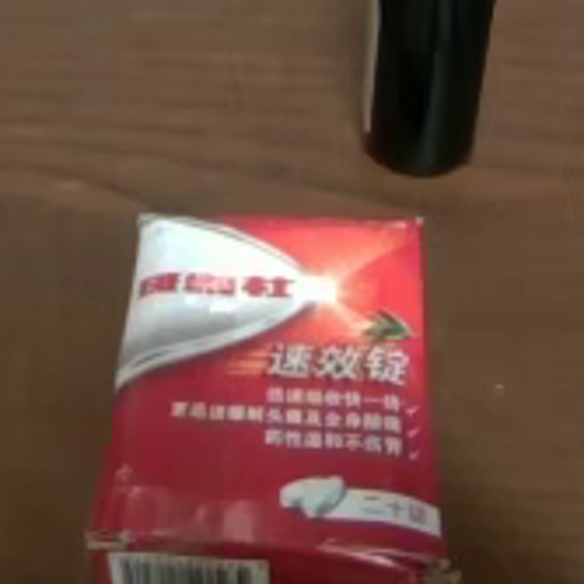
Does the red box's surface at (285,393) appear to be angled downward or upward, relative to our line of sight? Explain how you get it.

Normal (right, down, forward): [-0.01, -0.65, -0.76]
Result: Up.

